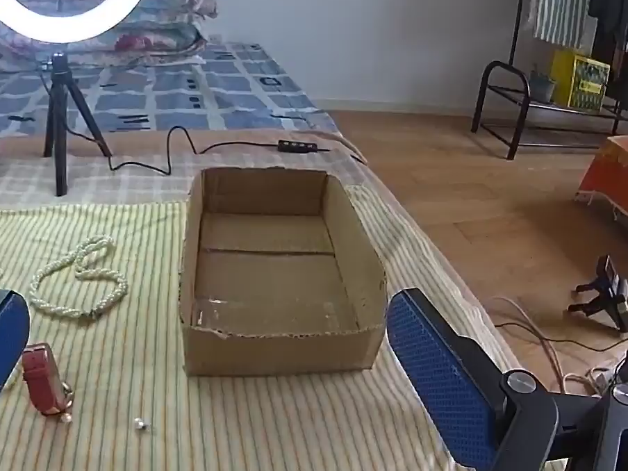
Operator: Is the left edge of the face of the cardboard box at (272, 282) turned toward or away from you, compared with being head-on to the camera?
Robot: Toward me.
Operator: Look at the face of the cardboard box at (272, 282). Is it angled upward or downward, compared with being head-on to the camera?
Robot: Upward.
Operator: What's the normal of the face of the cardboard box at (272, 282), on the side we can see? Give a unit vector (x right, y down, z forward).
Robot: [0.16, -0.81, -0.56]
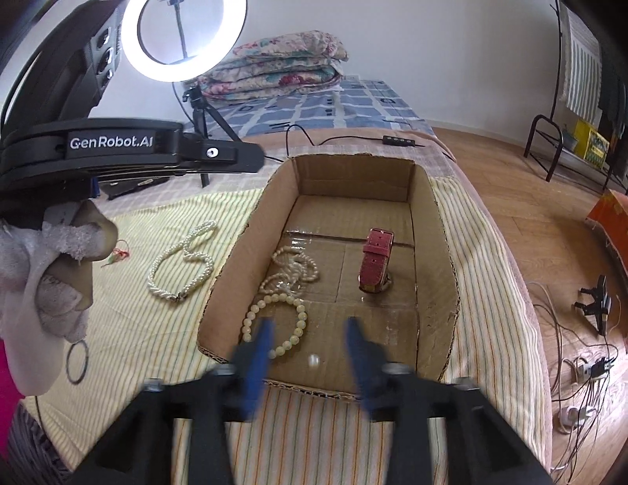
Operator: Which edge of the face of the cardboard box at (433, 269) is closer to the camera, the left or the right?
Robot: The right edge.
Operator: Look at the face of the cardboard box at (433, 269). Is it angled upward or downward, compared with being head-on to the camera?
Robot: Upward.
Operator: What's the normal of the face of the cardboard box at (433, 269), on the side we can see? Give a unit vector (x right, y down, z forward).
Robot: [-0.98, -0.20, 0.04]
